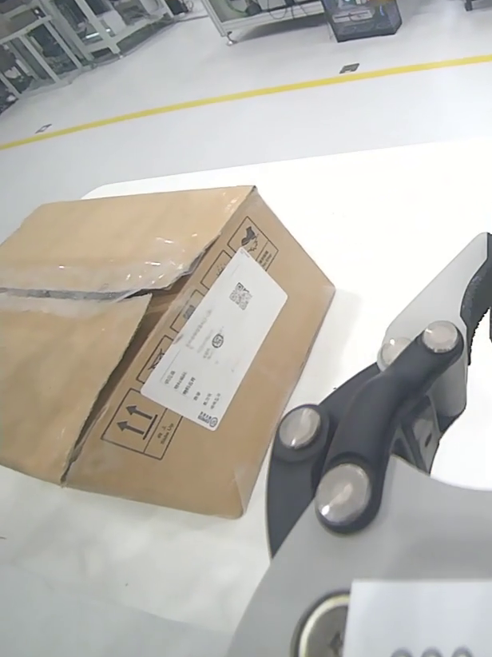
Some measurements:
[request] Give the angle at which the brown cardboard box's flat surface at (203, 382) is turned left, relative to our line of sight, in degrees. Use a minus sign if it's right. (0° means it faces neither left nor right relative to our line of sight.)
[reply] -42
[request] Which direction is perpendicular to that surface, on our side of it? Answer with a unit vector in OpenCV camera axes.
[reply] [0.71, 0.06, -0.70]
